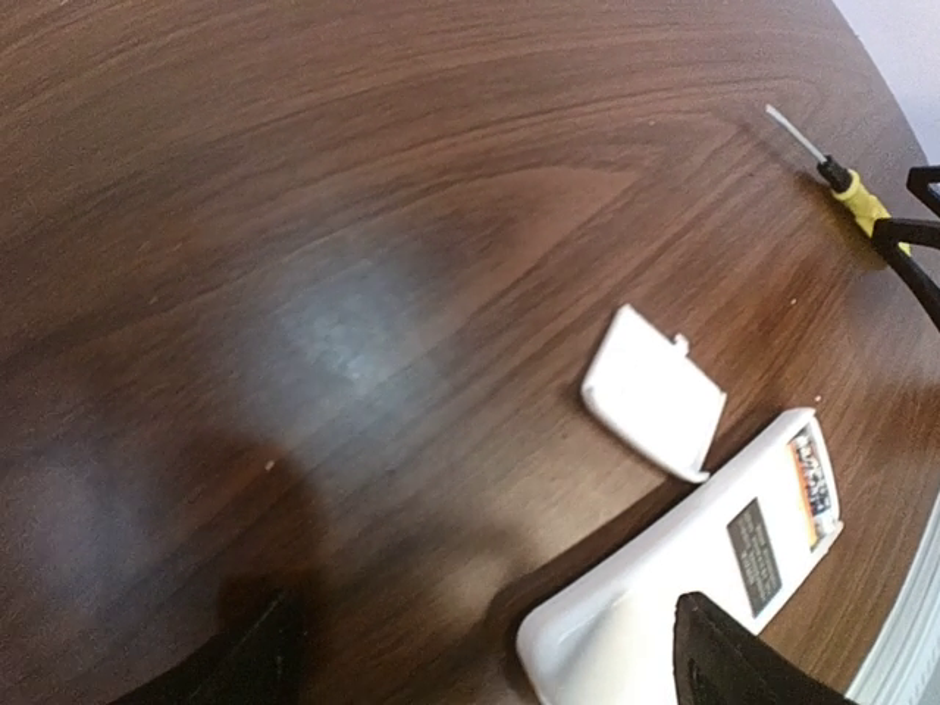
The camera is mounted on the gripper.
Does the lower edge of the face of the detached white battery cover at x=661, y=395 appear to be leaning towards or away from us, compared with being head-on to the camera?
towards
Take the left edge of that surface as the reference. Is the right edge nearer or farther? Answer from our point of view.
farther
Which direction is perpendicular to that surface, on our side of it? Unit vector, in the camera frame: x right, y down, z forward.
(0.36, -0.19, -0.91)
